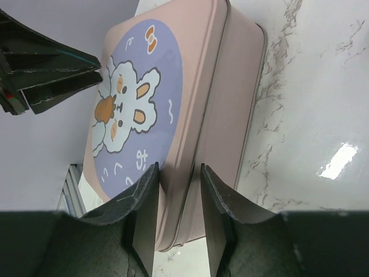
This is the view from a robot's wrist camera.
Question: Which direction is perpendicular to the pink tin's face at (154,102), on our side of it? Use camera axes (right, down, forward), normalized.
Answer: [-0.74, -0.12, -0.66]

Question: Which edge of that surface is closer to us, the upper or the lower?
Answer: the lower edge

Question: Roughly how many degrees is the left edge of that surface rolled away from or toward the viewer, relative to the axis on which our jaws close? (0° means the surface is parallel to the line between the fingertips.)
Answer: 48 degrees away from the viewer

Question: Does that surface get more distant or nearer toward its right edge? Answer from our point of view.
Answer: nearer

